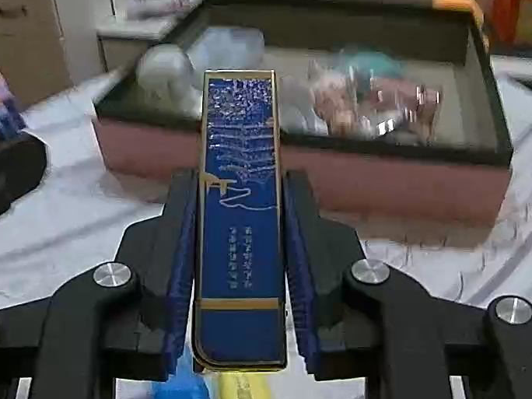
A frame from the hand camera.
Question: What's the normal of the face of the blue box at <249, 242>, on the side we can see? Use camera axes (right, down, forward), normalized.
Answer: [0.04, -0.46, -0.89]

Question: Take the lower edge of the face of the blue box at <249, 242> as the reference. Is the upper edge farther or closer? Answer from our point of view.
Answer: farther

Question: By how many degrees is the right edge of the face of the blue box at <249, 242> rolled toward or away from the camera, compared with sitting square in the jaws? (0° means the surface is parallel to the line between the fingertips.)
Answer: toward by 1°

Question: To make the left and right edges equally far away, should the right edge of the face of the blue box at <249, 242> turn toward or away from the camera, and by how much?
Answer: turn it toward the camera by 1°

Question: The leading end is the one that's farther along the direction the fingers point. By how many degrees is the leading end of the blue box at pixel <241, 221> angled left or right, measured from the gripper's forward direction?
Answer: right by 1°

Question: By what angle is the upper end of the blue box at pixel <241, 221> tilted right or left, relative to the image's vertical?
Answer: 0°

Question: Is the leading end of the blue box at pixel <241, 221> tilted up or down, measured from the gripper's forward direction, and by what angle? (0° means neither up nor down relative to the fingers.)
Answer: up by 32°

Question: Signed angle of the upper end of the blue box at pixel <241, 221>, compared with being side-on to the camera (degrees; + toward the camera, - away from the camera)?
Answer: -28

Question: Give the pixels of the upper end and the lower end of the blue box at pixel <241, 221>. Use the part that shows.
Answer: <242, 69> and <239, 371>

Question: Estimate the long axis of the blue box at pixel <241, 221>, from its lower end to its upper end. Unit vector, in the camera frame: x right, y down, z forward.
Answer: [-0.02, -0.89, 0.46]

